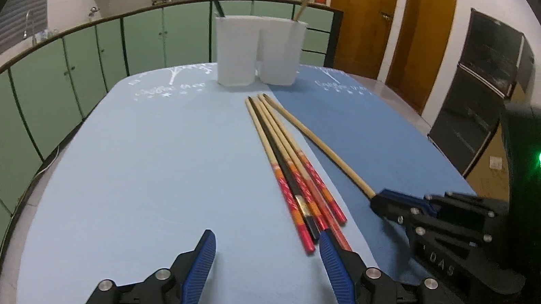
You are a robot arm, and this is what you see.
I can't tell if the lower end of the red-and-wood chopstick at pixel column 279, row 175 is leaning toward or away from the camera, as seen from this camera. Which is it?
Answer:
toward
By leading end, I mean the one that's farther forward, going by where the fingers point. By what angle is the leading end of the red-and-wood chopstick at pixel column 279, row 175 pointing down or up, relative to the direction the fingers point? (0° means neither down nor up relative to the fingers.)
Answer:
up by 31°
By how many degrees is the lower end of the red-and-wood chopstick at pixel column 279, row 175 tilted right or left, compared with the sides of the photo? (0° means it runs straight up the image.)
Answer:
right by 23°
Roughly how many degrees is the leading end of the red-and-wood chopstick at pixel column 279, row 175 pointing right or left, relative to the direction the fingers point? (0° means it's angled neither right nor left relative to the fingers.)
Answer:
left by 17°
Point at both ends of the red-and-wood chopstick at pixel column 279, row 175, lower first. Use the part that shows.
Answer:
column 311, row 253 and column 245, row 98
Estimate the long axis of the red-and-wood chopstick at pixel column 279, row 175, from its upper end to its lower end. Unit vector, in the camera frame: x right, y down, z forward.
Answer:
[0.27, 0.61, -0.75]
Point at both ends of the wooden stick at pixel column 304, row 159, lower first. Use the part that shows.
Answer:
column 344, row 223 and column 260, row 96
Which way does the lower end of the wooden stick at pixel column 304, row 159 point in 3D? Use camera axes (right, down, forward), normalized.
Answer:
[0.32, 0.61, -0.73]
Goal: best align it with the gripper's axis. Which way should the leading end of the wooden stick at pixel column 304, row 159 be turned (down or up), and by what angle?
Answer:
turn it down by 31°
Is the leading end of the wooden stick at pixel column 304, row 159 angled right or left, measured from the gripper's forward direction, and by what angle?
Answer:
left by 20°
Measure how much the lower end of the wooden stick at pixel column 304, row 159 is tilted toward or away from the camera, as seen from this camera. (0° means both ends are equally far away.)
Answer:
toward by 47°
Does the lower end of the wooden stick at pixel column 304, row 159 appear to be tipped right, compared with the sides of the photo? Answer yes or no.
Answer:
yes
